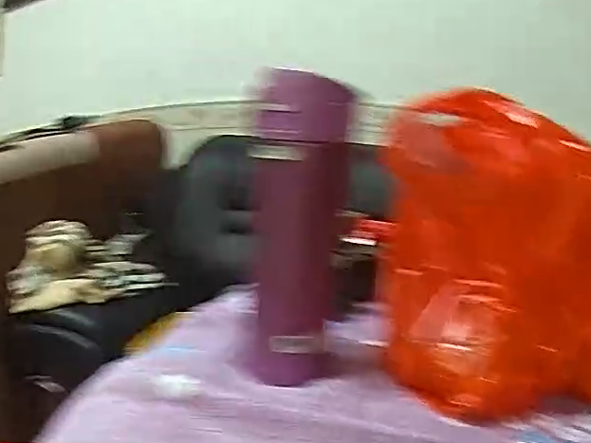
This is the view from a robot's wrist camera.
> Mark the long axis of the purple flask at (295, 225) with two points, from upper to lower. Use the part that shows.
(307, 69) and (291, 386)
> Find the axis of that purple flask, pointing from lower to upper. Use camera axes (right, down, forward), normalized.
(0.02, -0.98, -0.18)
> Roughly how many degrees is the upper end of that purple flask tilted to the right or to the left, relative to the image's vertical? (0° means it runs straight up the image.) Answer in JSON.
{"direction": "right", "degrees": 3}
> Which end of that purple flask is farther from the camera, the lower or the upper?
lower
